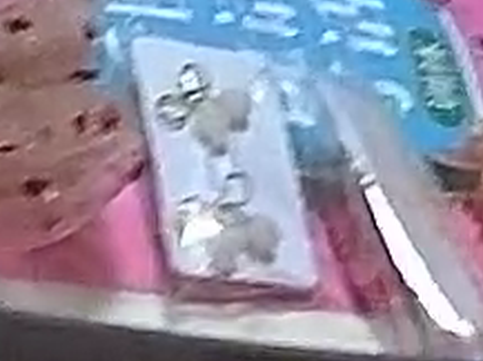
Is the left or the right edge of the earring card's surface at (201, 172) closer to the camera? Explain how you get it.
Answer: Normal (right, down, forward): [0.52, -0.49, -0.70]
Result: Left
